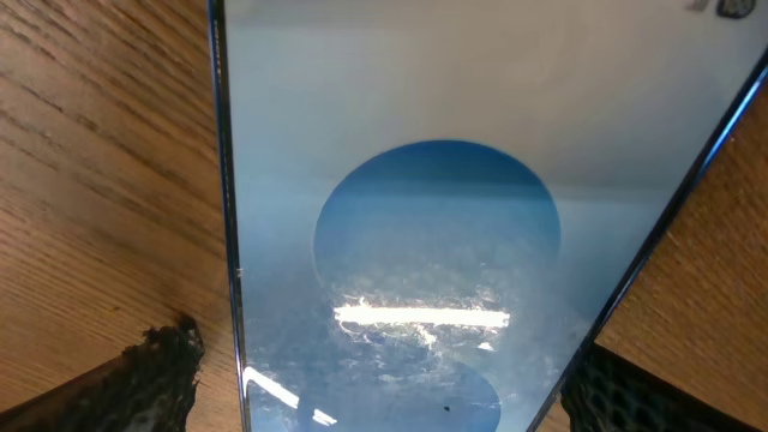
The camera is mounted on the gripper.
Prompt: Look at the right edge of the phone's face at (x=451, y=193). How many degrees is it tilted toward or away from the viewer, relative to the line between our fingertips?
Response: Toward the viewer by 1°

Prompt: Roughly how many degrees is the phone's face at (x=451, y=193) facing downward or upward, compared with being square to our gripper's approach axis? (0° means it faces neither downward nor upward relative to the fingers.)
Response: Downward by 3°

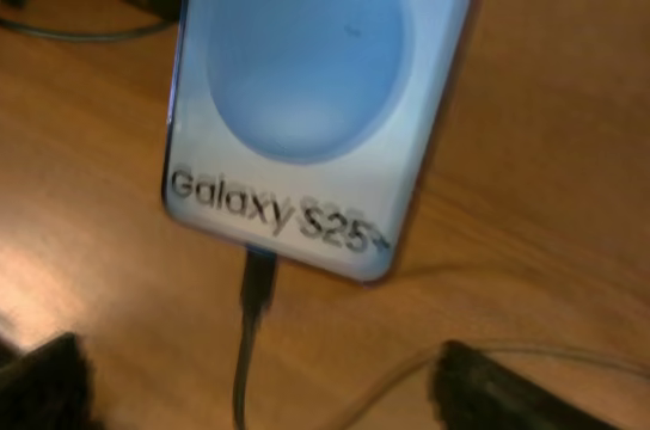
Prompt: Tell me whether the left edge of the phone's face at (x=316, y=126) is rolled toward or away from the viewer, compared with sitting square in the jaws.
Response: Away from the viewer

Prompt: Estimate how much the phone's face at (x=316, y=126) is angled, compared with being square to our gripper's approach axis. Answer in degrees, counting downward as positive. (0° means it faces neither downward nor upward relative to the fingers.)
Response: -17

